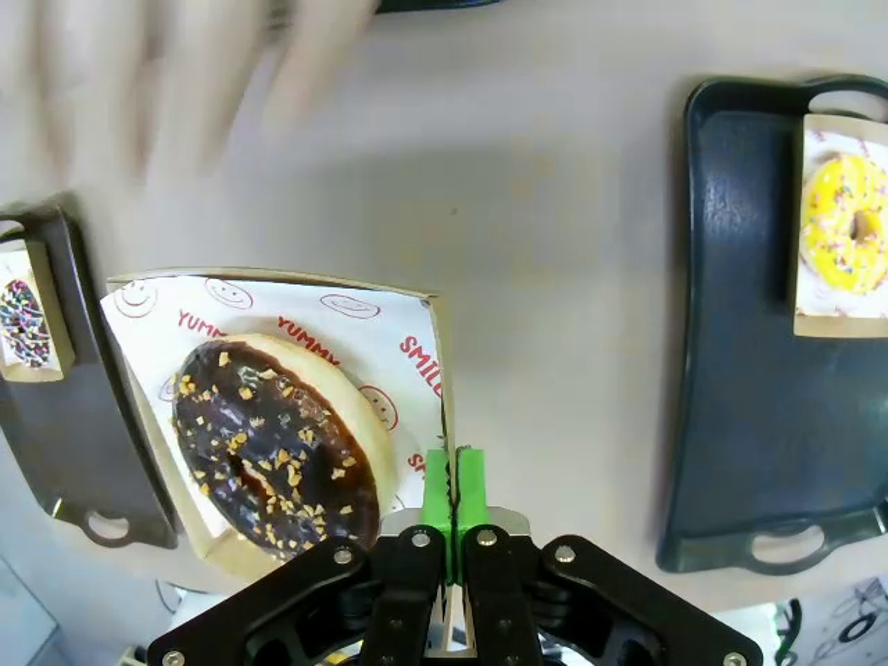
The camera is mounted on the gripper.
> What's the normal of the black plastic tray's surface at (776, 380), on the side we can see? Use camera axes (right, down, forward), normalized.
x=-0.14, y=0.35, z=-0.93
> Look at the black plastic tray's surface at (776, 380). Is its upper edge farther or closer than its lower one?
closer
